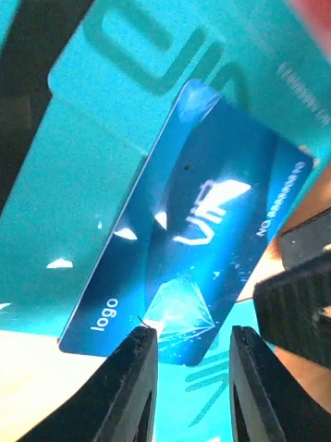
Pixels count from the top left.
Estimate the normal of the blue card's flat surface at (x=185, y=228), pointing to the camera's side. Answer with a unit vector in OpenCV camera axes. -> (0.37, 0.40, -0.84)
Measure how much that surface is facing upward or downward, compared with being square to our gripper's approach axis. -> 0 degrees
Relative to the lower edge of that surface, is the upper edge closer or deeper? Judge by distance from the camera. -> closer
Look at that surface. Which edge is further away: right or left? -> right
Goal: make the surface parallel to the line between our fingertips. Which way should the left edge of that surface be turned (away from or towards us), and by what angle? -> turn it 26 degrees away from us
